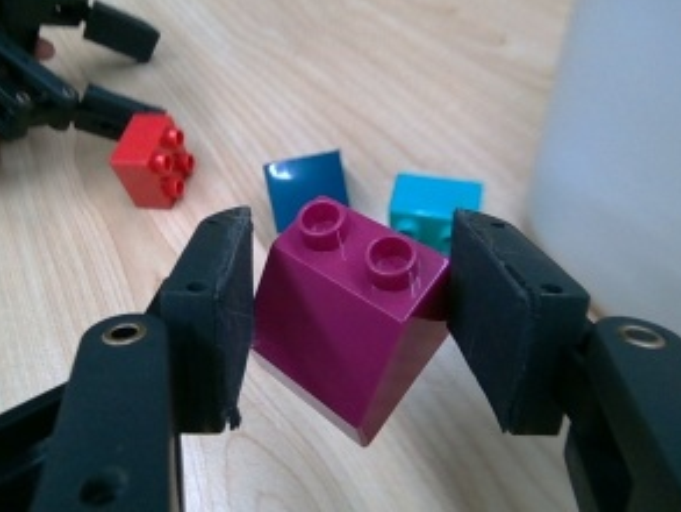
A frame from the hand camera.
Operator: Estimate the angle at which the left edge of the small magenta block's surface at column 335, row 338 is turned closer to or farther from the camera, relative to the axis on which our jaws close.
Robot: 32° farther.
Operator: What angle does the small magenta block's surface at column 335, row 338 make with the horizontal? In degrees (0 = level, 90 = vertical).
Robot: 54°.
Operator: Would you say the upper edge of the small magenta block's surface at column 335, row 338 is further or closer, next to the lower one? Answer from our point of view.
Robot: Closer.
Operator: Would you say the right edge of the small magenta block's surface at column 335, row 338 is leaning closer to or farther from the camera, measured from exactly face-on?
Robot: Closer.
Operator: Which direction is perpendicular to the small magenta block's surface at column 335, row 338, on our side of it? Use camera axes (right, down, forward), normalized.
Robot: [-0.48, 0.26, -0.84]
